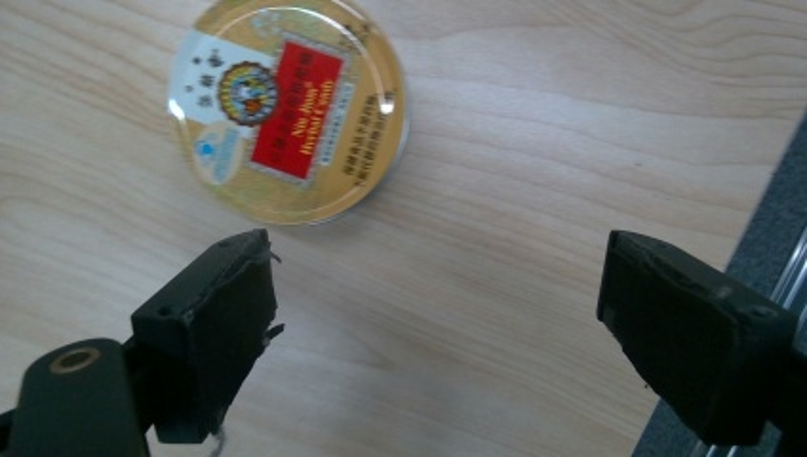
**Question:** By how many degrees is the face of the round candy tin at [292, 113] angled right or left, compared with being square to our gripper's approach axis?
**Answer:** 1° left

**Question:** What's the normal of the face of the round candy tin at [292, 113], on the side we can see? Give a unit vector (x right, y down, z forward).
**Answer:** [-0.01, 0.12, -0.99]

